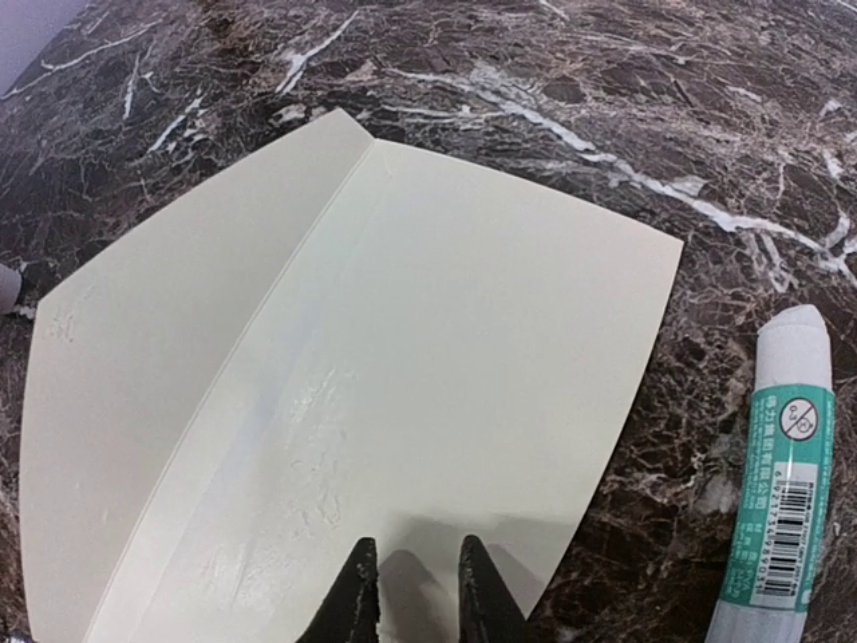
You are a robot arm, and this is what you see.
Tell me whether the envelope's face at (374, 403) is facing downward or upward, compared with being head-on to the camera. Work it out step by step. Normal (right, down, forward): [-0.15, -0.38, -0.91]
Result: upward
